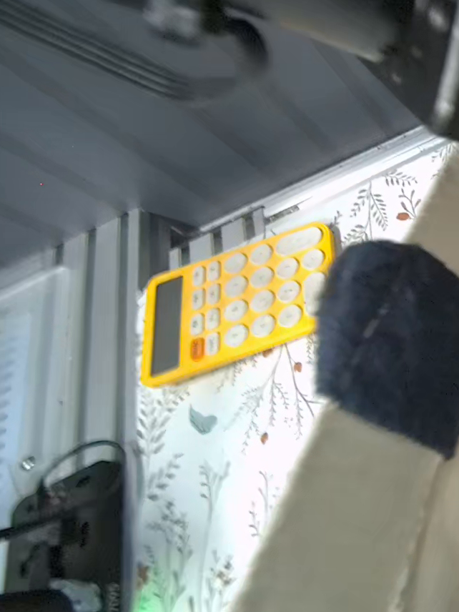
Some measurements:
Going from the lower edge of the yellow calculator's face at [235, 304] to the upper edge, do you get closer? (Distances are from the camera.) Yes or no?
no

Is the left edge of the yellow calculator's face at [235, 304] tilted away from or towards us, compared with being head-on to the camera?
away

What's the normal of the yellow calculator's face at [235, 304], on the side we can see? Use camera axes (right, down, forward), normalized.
(-0.67, -0.37, -0.64)

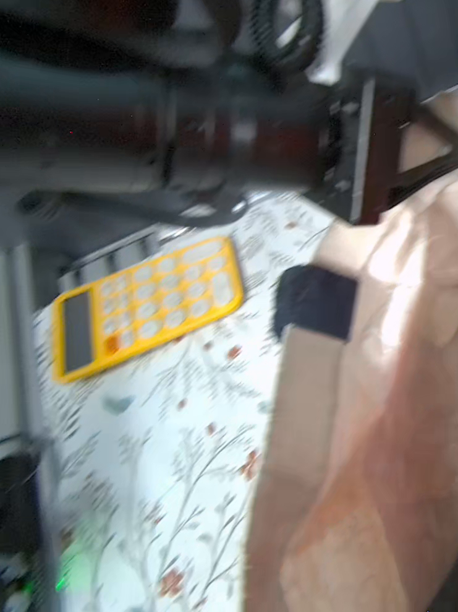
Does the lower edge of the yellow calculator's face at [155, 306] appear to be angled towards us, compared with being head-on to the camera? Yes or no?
yes

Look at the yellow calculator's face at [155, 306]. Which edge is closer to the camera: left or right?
right

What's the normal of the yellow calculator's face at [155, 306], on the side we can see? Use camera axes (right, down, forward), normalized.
(-0.51, -0.40, -0.76)

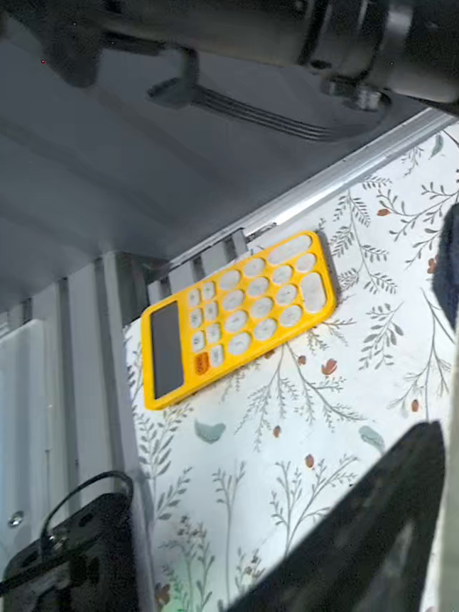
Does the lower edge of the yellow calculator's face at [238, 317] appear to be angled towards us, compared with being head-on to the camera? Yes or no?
yes

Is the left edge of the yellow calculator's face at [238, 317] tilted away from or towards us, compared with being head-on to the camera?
away

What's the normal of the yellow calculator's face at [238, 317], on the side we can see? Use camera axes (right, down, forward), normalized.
(-0.60, -0.38, -0.70)

